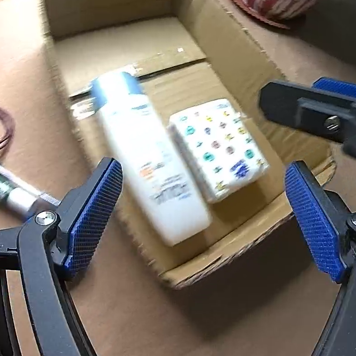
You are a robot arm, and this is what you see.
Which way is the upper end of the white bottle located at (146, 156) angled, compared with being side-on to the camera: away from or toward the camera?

away

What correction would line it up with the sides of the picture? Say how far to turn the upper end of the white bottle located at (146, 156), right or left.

turn it 26 deg right

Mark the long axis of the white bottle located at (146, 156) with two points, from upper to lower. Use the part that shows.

(107, 72) and (190, 237)

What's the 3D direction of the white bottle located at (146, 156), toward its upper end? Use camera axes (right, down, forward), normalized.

(-0.46, -0.86, 0.19)

